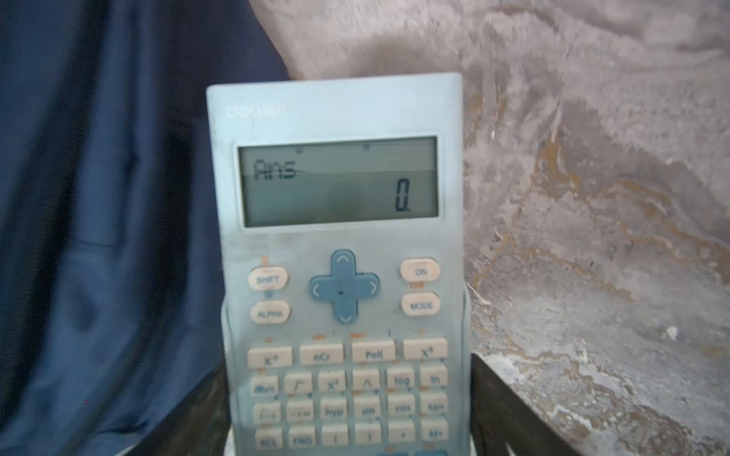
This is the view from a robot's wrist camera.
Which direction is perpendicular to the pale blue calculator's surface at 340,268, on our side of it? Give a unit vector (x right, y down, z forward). x=0.06, y=0.06, z=-1.00
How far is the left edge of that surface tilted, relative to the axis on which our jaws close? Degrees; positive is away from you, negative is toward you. 1
